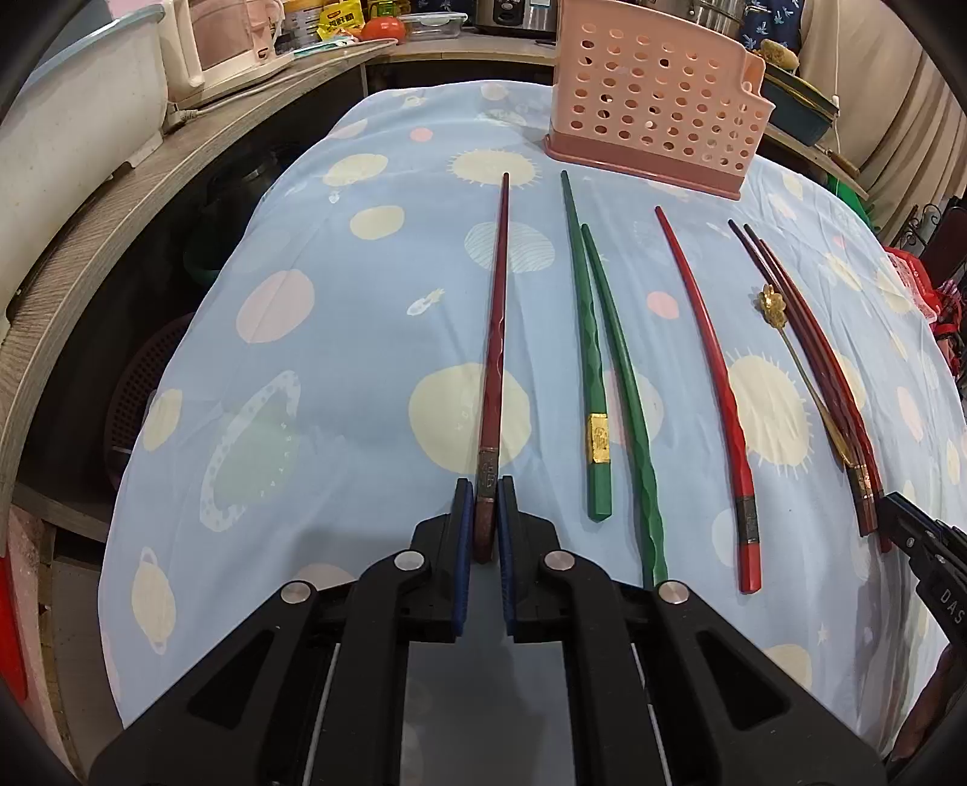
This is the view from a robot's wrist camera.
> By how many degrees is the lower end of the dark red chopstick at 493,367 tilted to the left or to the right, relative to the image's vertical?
4 degrees left.
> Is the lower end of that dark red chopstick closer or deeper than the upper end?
Closer.
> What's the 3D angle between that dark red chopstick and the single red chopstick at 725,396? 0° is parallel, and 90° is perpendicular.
1 degree.
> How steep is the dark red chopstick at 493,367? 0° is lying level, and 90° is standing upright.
0 degrees.
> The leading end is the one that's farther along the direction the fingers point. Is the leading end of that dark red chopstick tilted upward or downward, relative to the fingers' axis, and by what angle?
45 degrees up.
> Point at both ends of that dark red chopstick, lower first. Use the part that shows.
481,563 and 505,173
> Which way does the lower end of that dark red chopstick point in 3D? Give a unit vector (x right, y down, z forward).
(-0.07, 0.86, -0.50)
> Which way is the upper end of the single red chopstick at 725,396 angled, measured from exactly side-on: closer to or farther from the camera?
Farther.
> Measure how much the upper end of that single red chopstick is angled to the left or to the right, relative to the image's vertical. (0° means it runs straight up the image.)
14 degrees left.
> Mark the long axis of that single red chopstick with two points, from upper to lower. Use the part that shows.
656,207 and 749,594
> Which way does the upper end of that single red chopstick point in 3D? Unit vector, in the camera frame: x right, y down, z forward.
(0.08, -0.87, 0.49)
